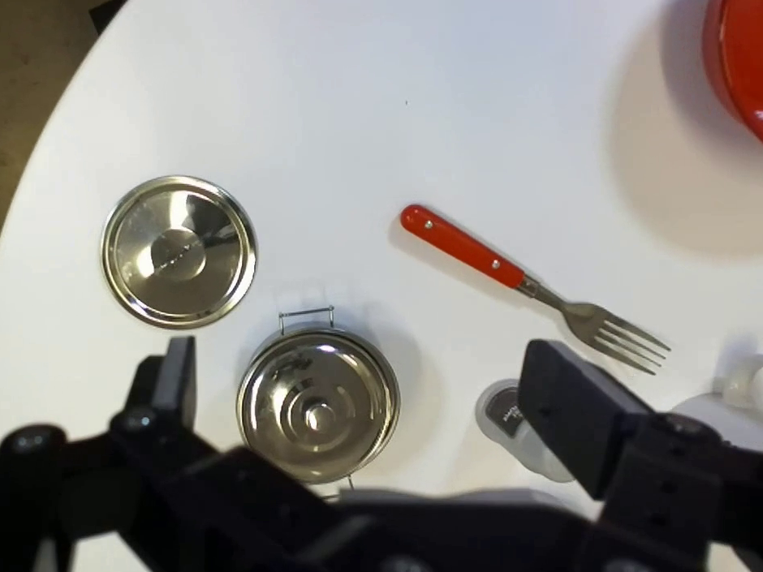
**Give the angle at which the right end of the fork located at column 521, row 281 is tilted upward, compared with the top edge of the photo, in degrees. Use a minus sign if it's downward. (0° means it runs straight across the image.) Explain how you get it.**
Ends: right column 661, row 365; left column 403, row 211
Result: -31

